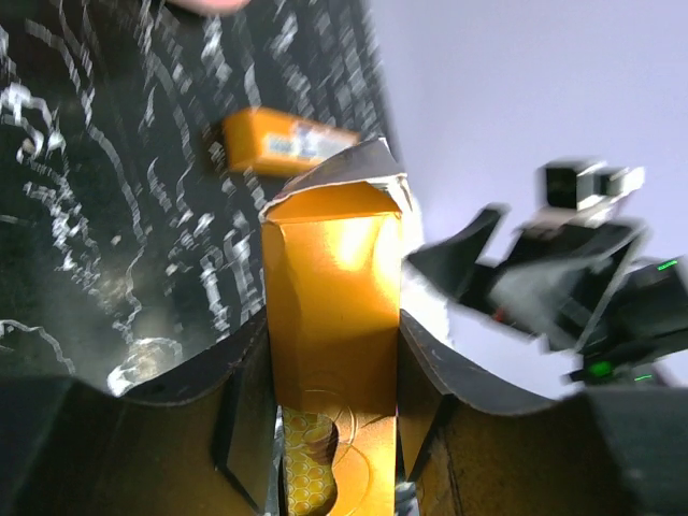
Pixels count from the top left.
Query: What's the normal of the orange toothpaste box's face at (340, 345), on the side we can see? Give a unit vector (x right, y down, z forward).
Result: (0.14, 0.26, -0.95)
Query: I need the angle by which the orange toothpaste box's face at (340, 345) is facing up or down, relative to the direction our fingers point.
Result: 34° up
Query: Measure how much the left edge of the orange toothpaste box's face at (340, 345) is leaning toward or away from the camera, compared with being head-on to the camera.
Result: 8° toward the camera
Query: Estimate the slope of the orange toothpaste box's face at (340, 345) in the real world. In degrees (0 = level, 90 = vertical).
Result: 53°
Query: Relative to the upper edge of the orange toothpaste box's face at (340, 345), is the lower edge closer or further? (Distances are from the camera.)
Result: further
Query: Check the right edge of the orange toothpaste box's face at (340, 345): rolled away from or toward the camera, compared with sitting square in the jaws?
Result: away from the camera
